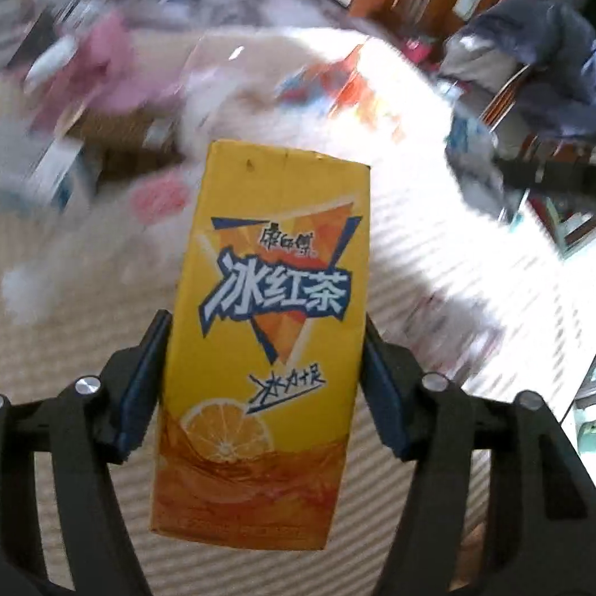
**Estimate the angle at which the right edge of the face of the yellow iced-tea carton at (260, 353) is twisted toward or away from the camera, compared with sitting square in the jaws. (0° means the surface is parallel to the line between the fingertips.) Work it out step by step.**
Normal (right, down, forward): x=0.17, y=-0.11, z=-0.98
Line between the fingertips: x=0.99, y=-0.01, z=0.12
Result: 3° away

